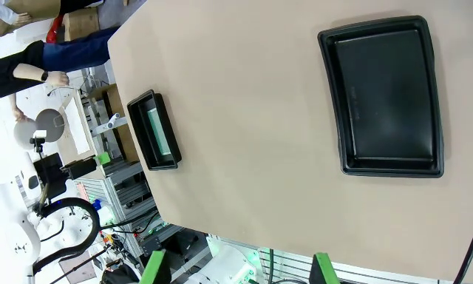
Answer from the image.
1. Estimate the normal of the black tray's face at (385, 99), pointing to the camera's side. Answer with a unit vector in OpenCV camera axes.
[-0.62, 0.29, -0.73]
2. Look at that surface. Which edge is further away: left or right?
Left.
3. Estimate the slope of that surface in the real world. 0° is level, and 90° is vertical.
1°.
